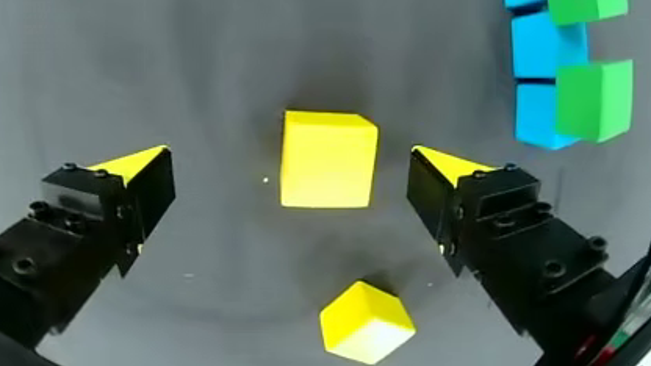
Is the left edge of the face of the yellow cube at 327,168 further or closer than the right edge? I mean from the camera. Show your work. Normal (right, down, forward): x=0.13, y=0.37, z=-0.92
Result: closer
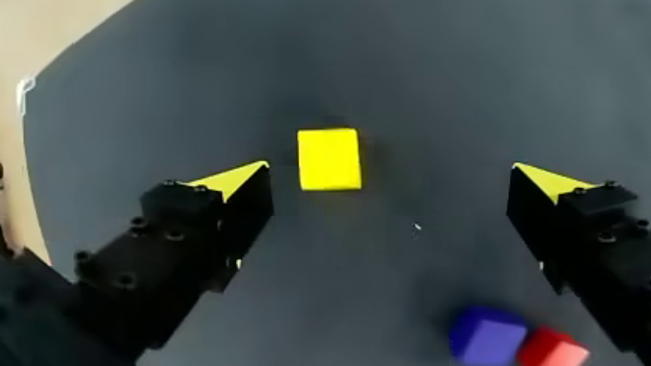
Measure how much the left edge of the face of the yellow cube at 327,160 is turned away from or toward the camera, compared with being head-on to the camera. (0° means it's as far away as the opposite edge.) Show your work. Normal (right, down, forward): x=-0.12, y=0.03, z=-0.99
Result: 6 degrees away from the camera
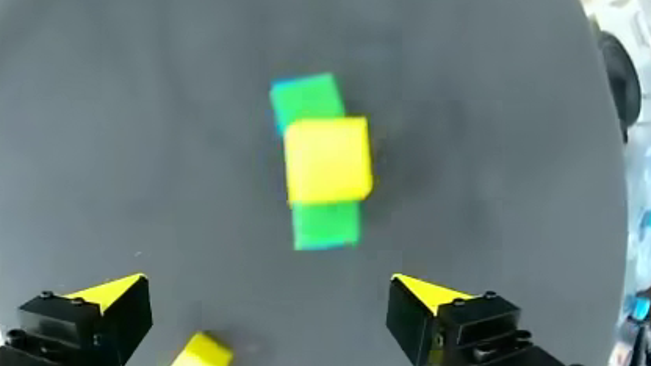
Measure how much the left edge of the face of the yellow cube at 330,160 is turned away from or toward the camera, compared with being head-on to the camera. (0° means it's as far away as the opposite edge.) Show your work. Normal (right, down, forward): x=0.04, y=0.01, z=-1.00
Result: 3 degrees toward the camera
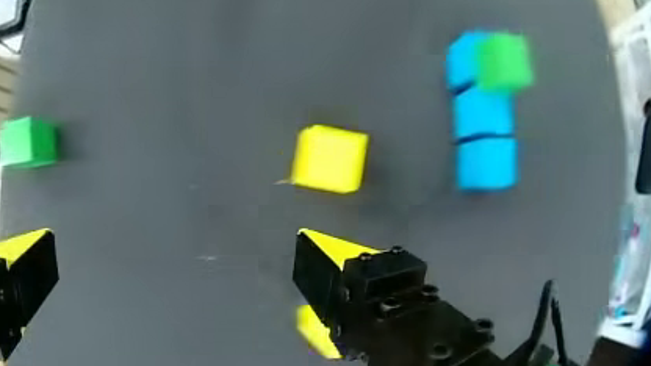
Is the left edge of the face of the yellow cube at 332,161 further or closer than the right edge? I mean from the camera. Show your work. Normal (right, down, forward): x=0.17, y=0.01, z=-0.98
Result: closer
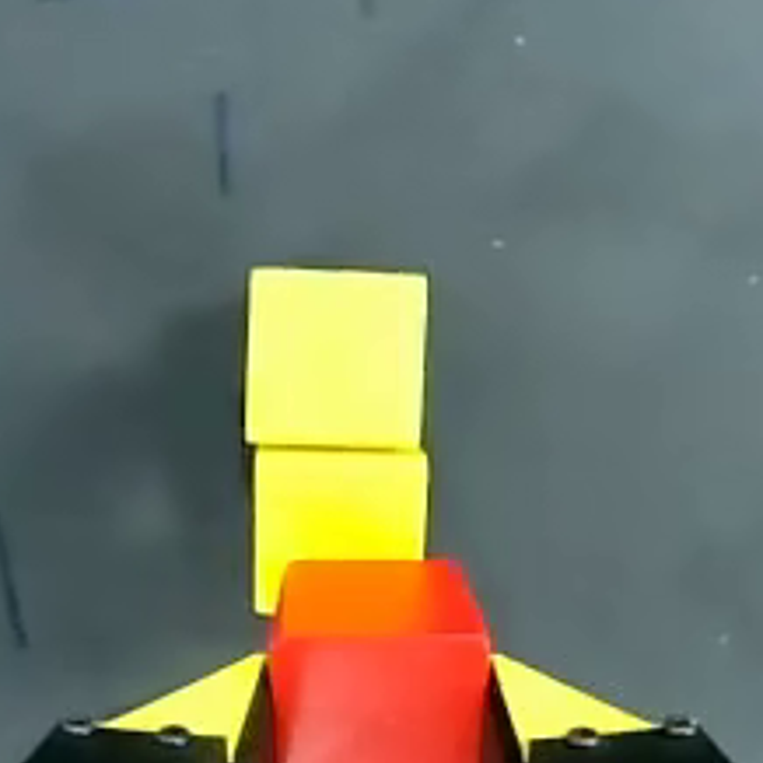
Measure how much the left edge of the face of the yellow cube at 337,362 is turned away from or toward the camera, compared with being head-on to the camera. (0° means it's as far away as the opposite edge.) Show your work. Normal (right, down, forward): x=0.12, y=0.03, z=-0.99
Result: 4 degrees toward the camera
